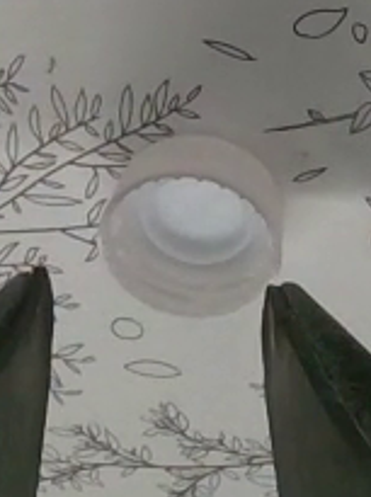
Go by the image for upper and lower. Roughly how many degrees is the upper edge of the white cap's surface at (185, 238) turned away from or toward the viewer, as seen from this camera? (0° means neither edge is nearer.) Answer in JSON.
{"direction": "toward", "degrees": 33}
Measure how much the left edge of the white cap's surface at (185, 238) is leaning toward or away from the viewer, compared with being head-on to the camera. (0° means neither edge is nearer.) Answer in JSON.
{"direction": "away", "degrees": 5}
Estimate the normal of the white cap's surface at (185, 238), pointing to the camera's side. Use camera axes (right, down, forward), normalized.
x=-0.07, y=0.54, z=-0.84
